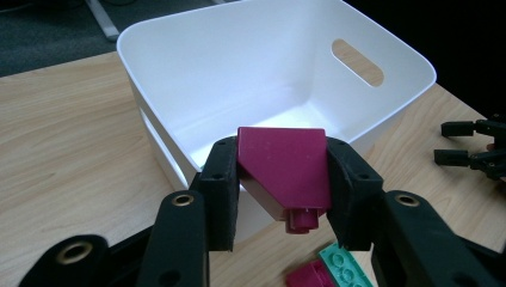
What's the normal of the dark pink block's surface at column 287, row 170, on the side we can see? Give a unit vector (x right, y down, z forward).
(-0.02, -0.41, -0.91)
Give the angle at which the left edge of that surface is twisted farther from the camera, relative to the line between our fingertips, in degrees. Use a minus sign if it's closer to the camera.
1
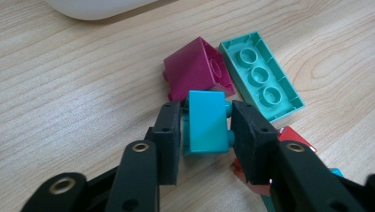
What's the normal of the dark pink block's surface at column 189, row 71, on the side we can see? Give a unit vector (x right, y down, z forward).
(-0.56, -0.07, -0.83)
